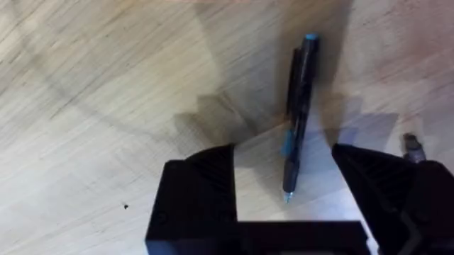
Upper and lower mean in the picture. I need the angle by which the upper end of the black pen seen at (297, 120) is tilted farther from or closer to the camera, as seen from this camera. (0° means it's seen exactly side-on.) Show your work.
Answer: Ends: upper (306, 34); lower (288, 202)
Axis, lower to upper (right, down, forward): x=-0.05, y=-0.85, z=-0.52
Result: 33° closer to the camera
